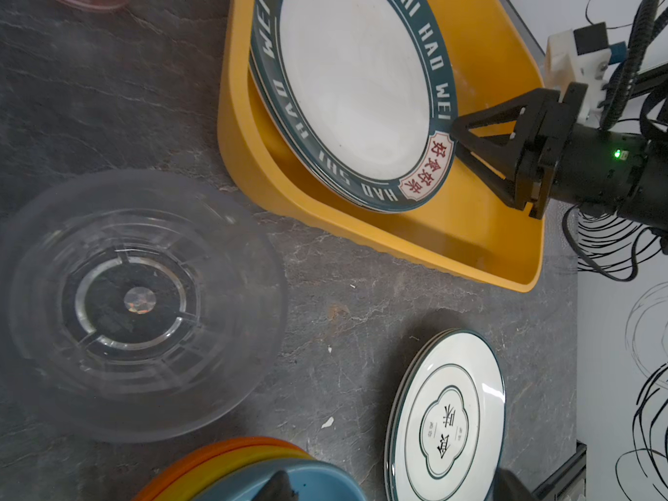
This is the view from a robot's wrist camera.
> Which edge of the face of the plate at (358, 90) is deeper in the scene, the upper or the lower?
upper
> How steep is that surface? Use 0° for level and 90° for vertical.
4°
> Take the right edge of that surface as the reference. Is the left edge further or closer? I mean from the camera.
closer
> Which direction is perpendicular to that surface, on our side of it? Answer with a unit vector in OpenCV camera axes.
(0.51, -0.13, -0.85)
